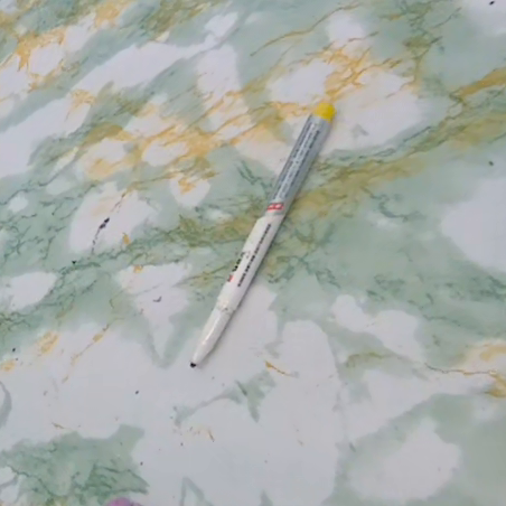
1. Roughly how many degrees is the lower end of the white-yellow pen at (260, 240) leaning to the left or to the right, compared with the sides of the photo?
27 deg left
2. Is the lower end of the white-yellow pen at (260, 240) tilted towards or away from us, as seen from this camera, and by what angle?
11 deg towards
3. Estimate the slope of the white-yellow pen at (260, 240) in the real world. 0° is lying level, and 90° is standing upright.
1 deg
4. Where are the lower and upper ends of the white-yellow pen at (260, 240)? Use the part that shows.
(194, 367) and (330, 103)
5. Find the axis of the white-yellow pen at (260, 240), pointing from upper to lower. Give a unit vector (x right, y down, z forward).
x=-0.46, y=0.87, z=-0.18
